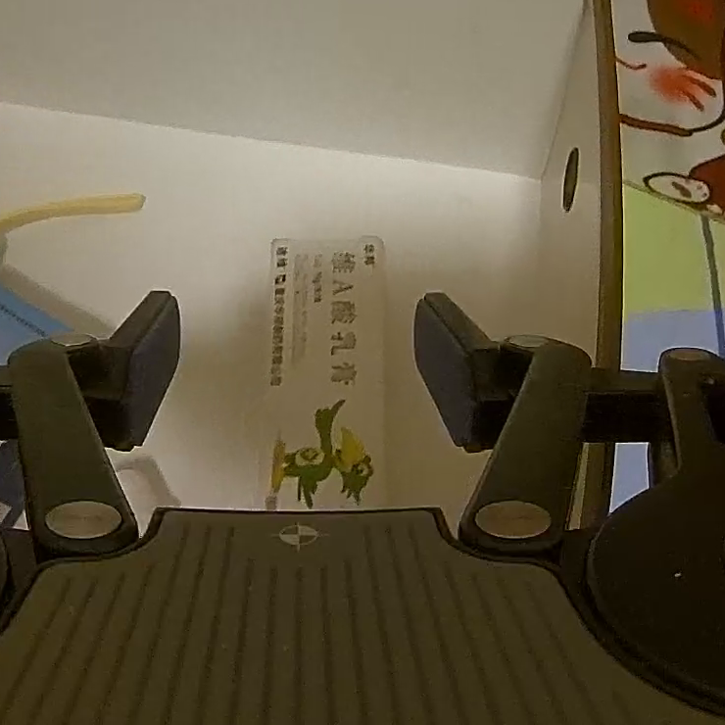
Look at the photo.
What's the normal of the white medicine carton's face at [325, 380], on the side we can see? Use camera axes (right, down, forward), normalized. [-0.05, -0.37, -0.93]
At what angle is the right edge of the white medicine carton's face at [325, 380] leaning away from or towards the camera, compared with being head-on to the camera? towards the camera by 6°
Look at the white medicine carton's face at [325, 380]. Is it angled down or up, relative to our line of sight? up
